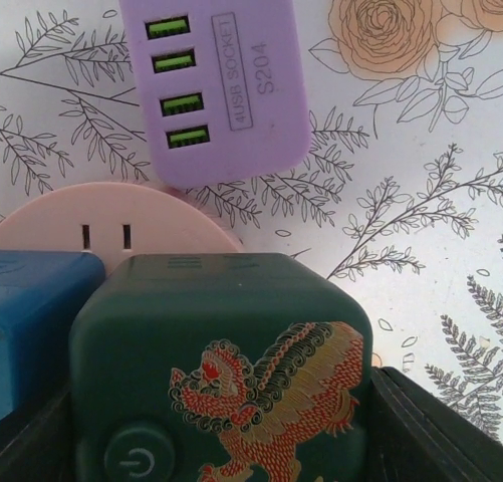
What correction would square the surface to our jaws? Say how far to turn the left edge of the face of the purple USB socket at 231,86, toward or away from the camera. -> turn it away from the camera by 2 degrees
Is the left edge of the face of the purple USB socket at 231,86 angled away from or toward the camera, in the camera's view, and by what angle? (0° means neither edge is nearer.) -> toward by 1 degree
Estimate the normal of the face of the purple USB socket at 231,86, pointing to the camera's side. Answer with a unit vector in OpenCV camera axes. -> (0.07, 0.15, -0.99)
